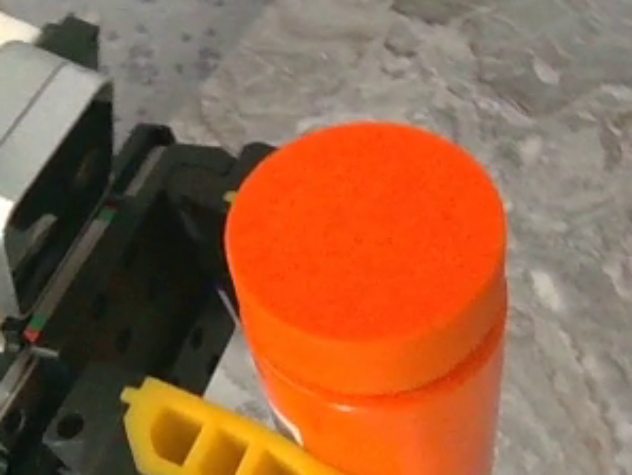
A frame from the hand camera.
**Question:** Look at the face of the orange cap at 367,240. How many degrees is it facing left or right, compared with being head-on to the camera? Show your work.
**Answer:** Normal (right, down, forward): [-0.08, -0.57, -0.81]
Result: left by 2°

